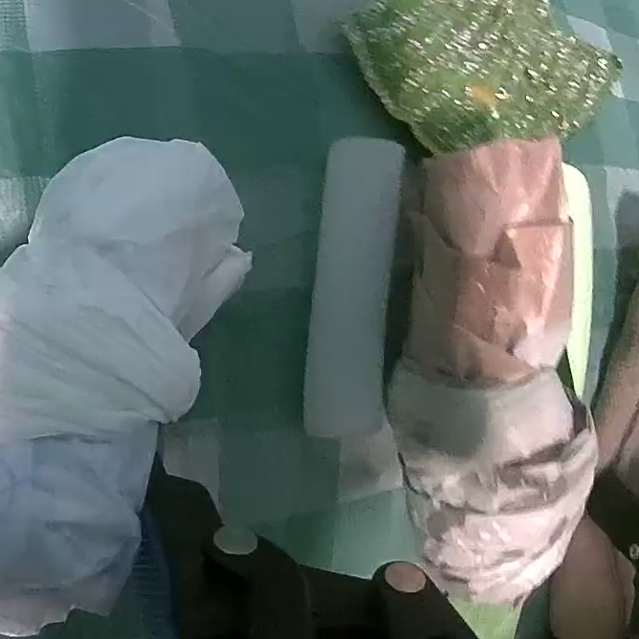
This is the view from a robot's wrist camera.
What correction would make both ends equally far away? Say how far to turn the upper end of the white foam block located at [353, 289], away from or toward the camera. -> turn it away from the camera by 1 degree
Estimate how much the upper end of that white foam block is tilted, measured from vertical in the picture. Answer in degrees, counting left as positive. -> -5
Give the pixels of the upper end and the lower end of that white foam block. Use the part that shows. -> [360, 137] and [332, 439]
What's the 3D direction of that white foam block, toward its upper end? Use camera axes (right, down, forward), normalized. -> [0.11, -0.99, -0.07]
